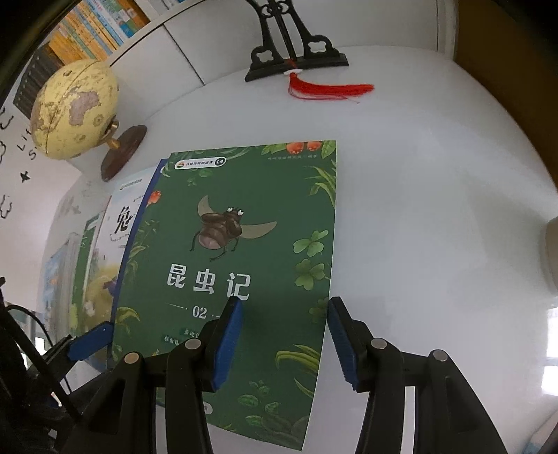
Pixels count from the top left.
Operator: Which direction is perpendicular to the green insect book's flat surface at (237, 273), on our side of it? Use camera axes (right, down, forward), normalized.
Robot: [-0.19, -0.43, -0.88]
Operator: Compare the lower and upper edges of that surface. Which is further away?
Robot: upper
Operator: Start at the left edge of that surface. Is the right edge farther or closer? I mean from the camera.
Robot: closer
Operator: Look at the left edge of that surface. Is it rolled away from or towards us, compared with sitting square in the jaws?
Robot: away
